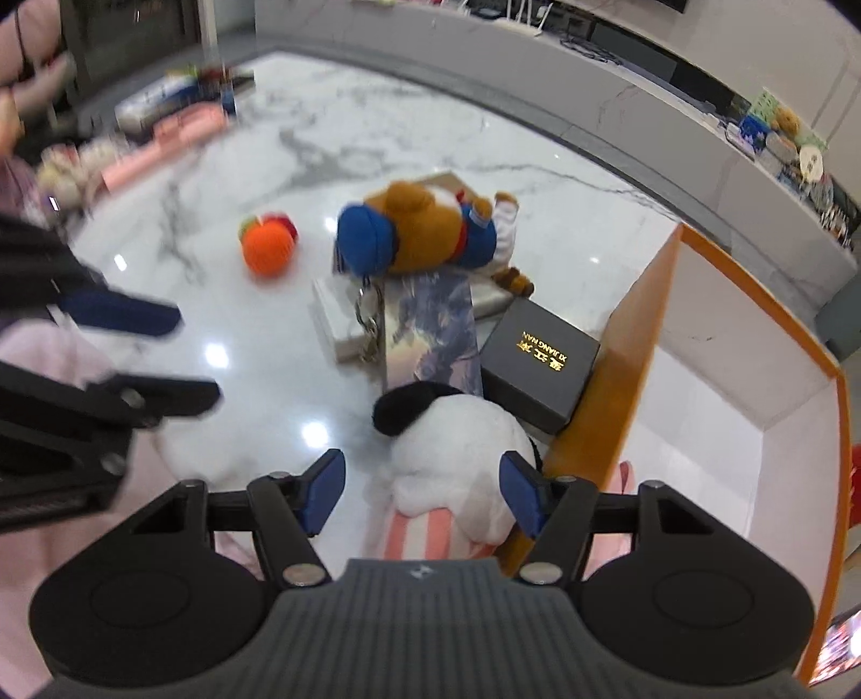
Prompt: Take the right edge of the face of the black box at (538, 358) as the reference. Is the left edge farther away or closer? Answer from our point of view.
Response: closer

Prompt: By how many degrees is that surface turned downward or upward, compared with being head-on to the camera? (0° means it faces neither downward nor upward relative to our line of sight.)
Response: up by 31 degrees

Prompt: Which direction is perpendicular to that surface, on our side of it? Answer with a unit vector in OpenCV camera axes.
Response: x=0.15, y=-0.50, z=-0.85

